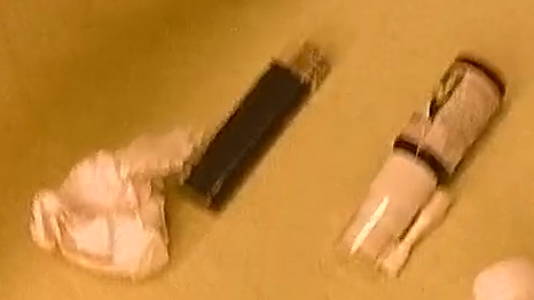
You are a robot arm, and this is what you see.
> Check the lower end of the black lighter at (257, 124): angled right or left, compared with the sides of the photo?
left
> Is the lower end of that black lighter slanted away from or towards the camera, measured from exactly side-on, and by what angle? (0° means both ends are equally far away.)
towards the camera by 22°
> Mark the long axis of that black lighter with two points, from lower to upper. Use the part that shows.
(197, 199) and (318, 50)
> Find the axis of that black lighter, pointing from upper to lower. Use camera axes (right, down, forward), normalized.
(-0.58, 0.73, -0.36)
